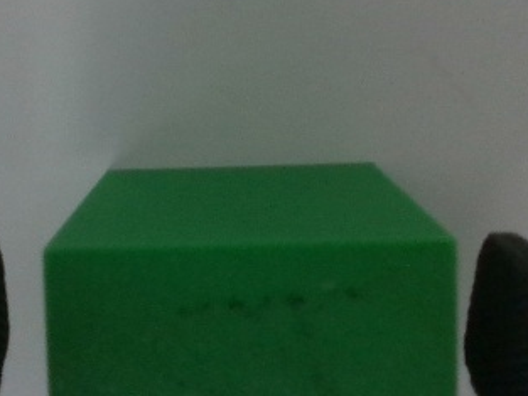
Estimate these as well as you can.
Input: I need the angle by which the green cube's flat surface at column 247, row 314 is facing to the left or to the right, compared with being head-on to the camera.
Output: right by 4°
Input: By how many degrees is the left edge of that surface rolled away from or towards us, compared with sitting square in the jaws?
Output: 0°
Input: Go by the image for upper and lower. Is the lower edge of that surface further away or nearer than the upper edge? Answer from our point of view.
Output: further away
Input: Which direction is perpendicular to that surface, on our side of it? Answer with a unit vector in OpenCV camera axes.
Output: [0.09, 0.21, -0.97]
